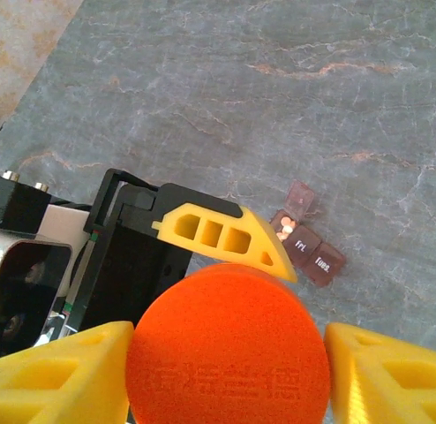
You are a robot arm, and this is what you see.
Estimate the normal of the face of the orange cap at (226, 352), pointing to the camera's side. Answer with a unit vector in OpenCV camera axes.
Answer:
[-0.10, -0.13, -0.99]
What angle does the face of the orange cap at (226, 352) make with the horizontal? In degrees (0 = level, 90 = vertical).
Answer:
19°
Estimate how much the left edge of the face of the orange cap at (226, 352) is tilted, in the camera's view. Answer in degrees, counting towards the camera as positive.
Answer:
-5
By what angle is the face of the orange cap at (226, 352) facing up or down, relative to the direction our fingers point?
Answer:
34° up
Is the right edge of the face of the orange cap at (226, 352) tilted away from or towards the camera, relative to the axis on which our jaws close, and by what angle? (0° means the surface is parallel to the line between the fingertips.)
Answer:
4° towards the camera
